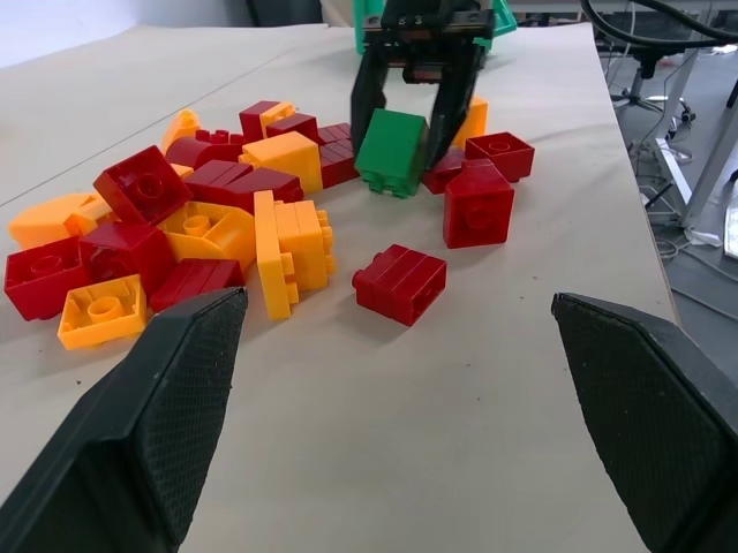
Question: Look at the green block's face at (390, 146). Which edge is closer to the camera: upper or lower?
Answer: Lower.

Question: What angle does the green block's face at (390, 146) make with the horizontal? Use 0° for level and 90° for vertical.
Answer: 43 degrees.

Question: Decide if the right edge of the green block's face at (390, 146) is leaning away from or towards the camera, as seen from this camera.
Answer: Towards.

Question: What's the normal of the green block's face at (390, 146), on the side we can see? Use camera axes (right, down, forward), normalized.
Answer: x=-0.35, y=-0.17, z=-0.92

